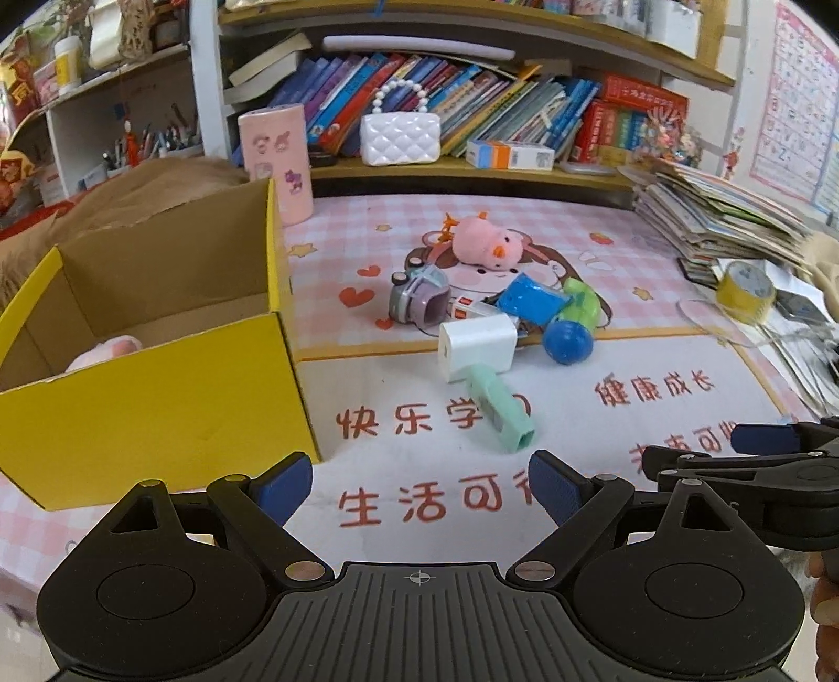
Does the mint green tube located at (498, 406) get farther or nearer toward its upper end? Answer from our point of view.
farther
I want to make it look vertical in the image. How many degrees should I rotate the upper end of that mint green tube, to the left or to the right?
turn it right by 35 deg
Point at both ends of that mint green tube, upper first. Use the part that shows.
(469, 364) and (526, 447)
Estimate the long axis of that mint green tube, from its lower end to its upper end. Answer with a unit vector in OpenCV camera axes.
(-0.40, -0.63, 0.67)
